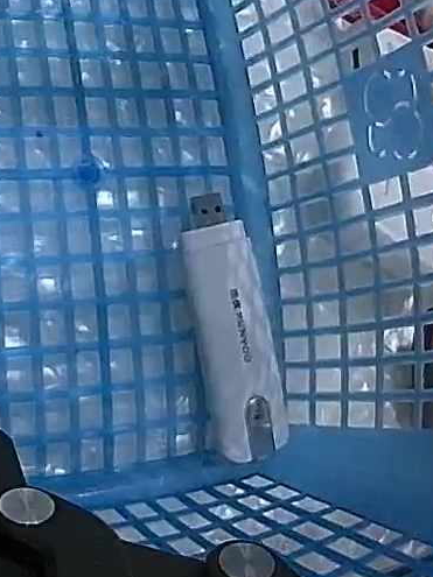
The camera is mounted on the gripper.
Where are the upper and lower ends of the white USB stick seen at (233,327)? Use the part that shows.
(205,195) and (253,461)

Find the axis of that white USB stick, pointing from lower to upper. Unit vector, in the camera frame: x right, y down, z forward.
[-0.22, -0.98, -0.01]

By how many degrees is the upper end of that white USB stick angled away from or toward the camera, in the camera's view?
toward by 4 deg

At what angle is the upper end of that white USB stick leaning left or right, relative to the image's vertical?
left by 10 deg

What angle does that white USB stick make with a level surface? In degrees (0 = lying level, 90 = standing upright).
1 deg

